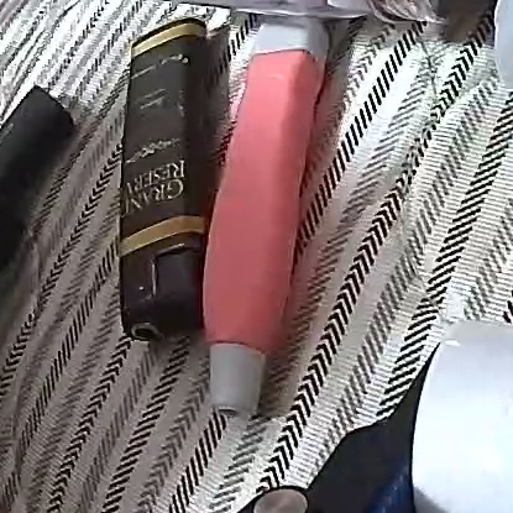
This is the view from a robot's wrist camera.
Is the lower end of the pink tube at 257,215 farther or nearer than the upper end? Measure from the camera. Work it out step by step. Ends: lower 237,417; upper 298,17
Axis, upper to lower (right, down, forward): [-0.14, 0.91, -0.39]
Result: nearer
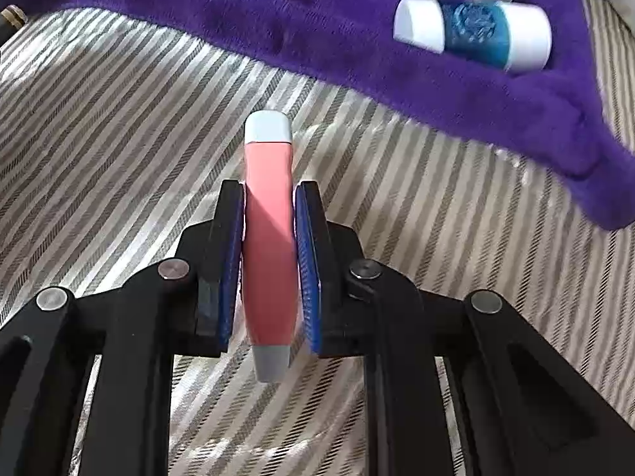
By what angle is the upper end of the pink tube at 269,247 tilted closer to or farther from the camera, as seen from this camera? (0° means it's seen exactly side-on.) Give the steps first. Ends: upper 267,110; lower 270,382
Axis, lower to upper (right, down, forward): [-0.05, -0.98, 0.17]
Result: 10° farther from the camera
